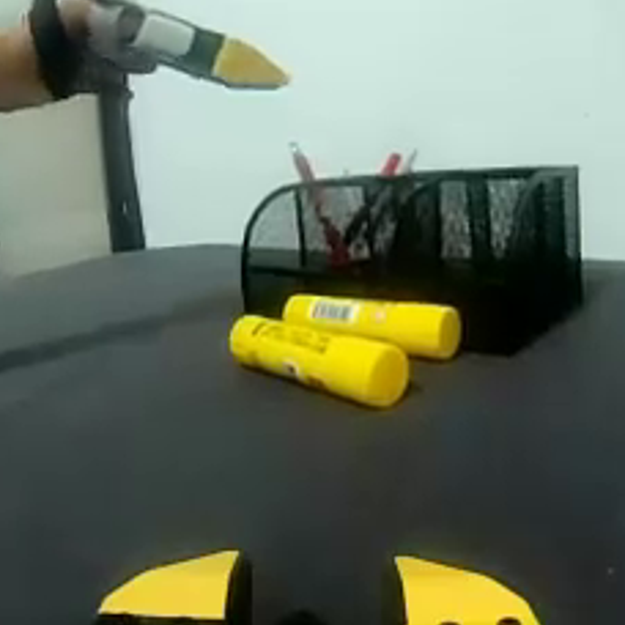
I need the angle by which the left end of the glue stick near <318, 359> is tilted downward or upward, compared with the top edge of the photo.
Upward by 15 degrees.
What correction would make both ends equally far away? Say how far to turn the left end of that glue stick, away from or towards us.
Turn it towards us by 46 degrees.
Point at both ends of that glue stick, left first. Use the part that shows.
<230, 334> and <407, 383>
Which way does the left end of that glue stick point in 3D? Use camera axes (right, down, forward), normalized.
[-0.68, -0.13, 0.72]
